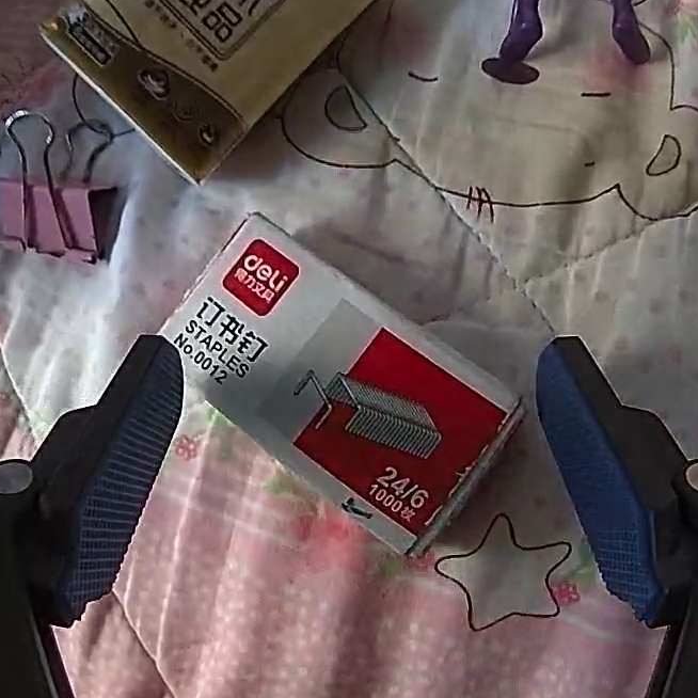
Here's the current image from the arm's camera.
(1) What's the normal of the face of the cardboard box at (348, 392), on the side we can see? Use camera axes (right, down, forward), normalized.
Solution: [-0.20, -0.15, -0.97]
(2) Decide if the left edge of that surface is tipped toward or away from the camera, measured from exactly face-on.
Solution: away from the camera
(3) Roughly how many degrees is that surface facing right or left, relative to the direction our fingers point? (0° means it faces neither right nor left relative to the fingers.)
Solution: 14 degrees left
